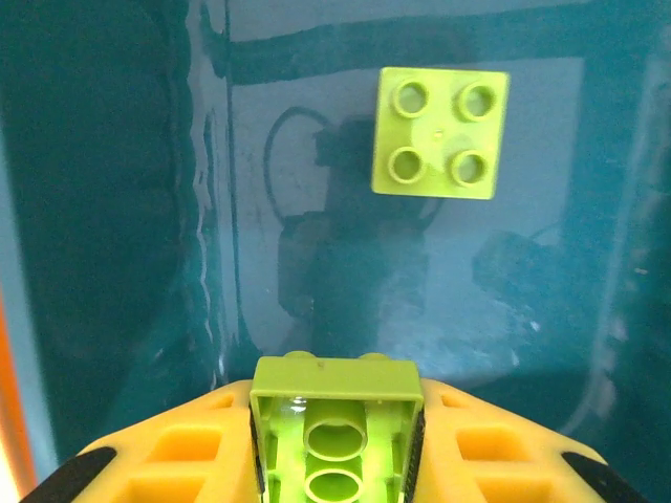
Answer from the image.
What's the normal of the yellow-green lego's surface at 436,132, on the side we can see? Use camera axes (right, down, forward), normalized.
x=-0.04, y=0.28, z=-0.96
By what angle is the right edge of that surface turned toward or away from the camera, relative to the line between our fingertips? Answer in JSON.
{"direction": "toward", "degrees": 2}
